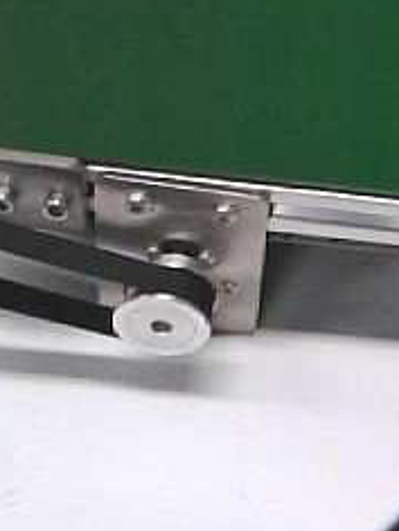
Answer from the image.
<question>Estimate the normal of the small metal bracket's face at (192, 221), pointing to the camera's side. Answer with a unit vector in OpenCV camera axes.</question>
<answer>x=-0.15, y=0.74, z=-0.66</answer>
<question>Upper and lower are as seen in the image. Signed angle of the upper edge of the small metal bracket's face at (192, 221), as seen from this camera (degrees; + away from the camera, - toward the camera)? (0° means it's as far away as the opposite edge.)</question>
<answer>-46</answer>
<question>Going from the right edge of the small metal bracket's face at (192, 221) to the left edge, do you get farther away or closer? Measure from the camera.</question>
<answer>farther away</answer>
